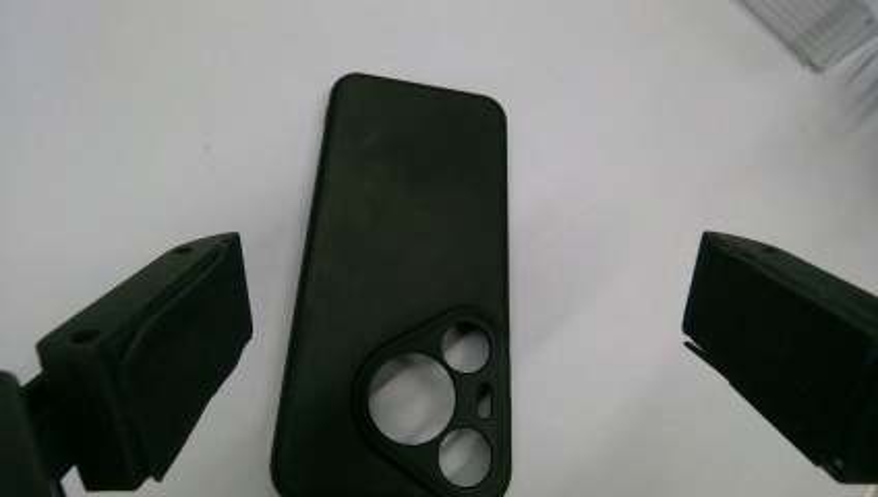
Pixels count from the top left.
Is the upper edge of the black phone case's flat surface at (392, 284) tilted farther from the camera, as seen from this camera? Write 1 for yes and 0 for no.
1
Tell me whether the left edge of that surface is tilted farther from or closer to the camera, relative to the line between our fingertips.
closer
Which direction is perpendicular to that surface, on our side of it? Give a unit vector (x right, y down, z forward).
(0.20, -0.35, -0.91)
